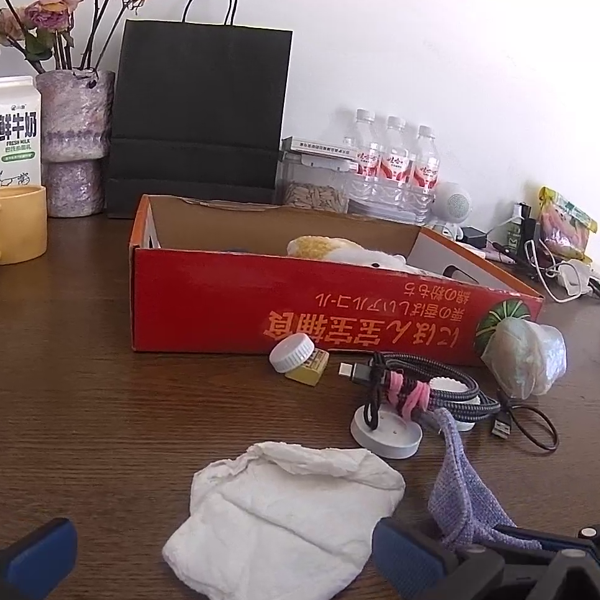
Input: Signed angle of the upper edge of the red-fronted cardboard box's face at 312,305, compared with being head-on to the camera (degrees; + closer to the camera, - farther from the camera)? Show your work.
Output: Normal (right, down, forward): x=0.25, y=0.42, z=-0.87
Result: 26
